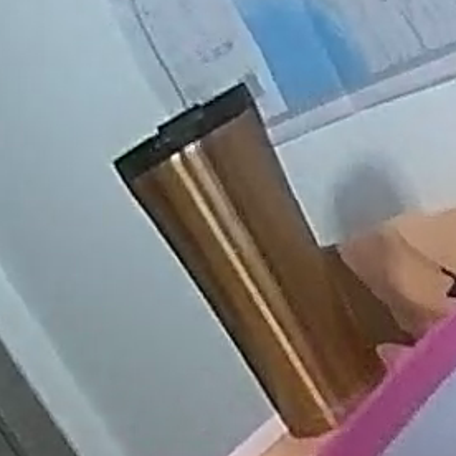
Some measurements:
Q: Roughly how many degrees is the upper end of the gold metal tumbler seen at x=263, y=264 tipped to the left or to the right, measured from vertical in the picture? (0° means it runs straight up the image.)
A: To the left by 34 degrees.
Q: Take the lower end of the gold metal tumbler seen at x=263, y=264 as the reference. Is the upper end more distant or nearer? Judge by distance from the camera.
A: Nearer.
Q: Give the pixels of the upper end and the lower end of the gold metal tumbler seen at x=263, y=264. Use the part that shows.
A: x=169, y=119 and x=361, y=409
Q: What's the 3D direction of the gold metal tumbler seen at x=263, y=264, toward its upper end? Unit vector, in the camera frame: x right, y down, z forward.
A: (-0.55, -0.80, -0.25)
